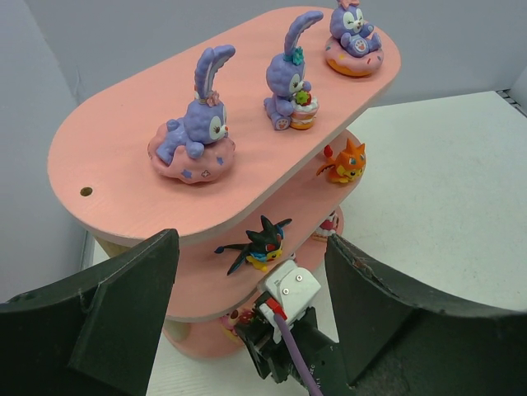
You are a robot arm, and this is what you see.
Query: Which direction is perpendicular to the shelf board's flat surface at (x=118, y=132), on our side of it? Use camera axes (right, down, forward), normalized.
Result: [0.08, -0.58, -0.81]
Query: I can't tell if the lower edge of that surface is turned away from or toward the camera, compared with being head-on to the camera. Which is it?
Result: Toward the camera
